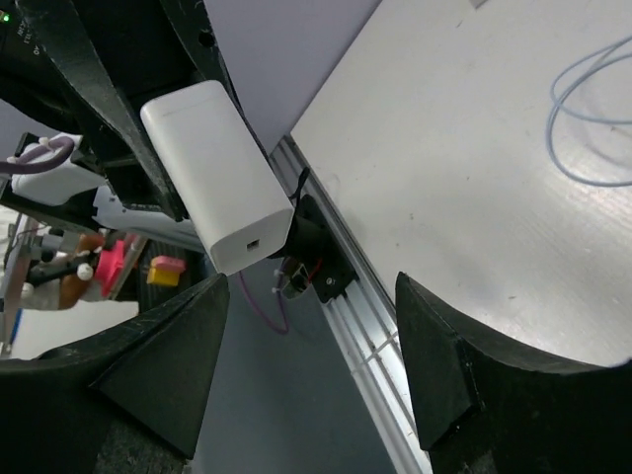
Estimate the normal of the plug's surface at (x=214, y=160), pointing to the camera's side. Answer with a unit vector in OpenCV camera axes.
[0.21, -0.31, -0.93]
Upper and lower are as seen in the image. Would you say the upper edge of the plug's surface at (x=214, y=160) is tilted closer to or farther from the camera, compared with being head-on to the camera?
Farther.
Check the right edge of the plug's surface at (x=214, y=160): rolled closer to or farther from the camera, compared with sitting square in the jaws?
Farther.
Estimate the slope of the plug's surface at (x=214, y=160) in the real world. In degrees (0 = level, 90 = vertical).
60°.
